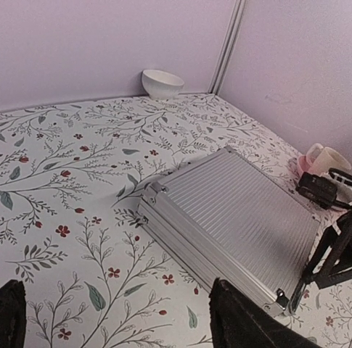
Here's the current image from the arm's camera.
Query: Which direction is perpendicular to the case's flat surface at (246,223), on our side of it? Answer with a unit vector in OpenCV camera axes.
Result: x=0.32, y=-0.75, z=-0.58
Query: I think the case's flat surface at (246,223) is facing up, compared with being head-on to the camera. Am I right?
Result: Yes
